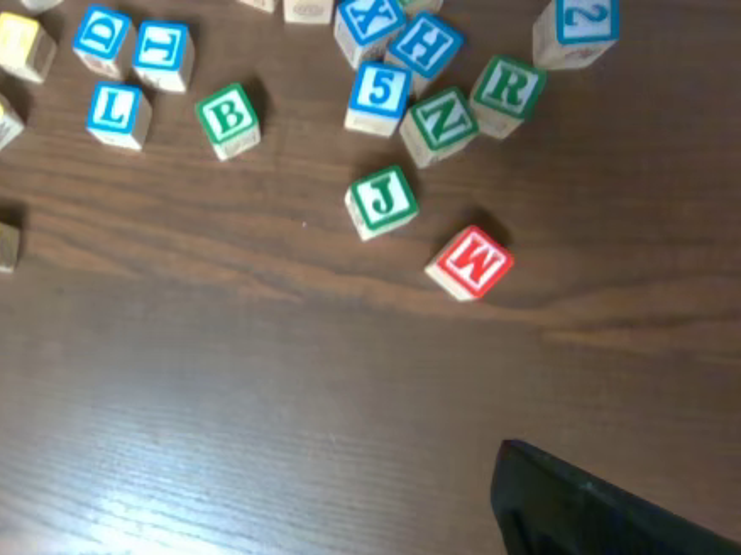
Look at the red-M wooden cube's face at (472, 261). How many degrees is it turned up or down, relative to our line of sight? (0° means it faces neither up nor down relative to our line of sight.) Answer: 7° up
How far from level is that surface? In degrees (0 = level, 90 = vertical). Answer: 1°
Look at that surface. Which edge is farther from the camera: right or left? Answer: right
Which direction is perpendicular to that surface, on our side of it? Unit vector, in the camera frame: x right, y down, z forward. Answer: (0.14, -0.10, -0.99)
